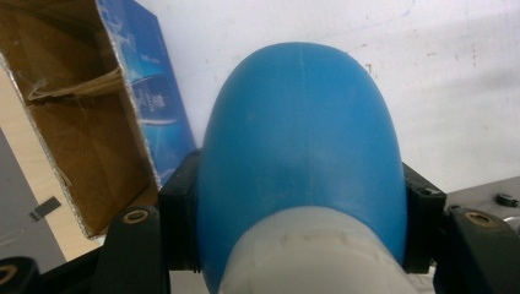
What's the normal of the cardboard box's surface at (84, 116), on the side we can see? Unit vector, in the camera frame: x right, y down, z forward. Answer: (0.97, -0.24, -0.08)
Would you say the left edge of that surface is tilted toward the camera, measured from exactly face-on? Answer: yes
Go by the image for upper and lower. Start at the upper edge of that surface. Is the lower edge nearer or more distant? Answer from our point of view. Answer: nearer
